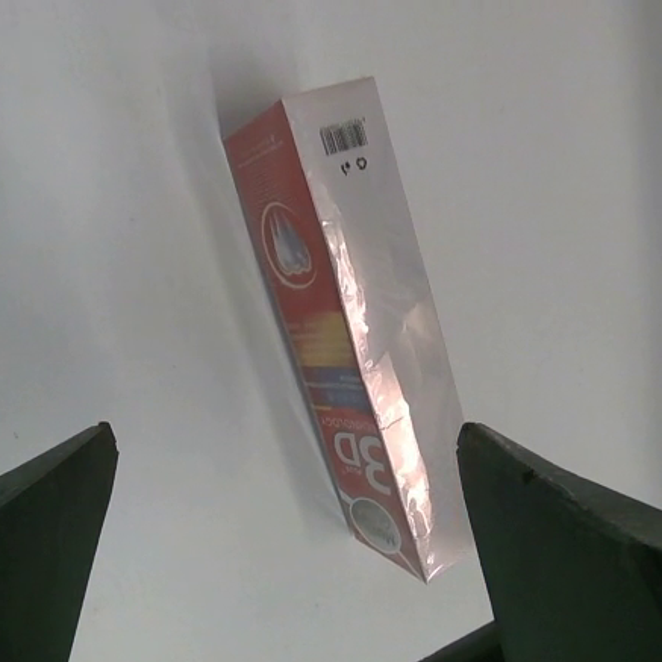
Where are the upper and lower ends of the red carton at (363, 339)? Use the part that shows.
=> (298, 94) and (426, 580)
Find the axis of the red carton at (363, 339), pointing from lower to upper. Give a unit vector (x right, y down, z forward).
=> x=-0.26, y=-0.94, z=-0.21
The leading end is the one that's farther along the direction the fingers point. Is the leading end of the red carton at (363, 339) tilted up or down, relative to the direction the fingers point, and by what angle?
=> up by 55°
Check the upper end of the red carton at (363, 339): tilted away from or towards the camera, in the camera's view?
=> towards the camera
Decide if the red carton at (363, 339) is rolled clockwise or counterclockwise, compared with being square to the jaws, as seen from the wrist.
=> counterclockwise
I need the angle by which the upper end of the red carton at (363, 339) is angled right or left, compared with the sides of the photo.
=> left by 15°
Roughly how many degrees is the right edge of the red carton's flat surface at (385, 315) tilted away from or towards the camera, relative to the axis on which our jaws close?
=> away from the camera by 28°
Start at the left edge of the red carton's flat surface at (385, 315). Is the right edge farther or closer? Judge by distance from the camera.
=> farther
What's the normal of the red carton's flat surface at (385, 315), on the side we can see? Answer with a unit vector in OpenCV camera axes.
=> x=0.52, y=0.03, z=-0.85
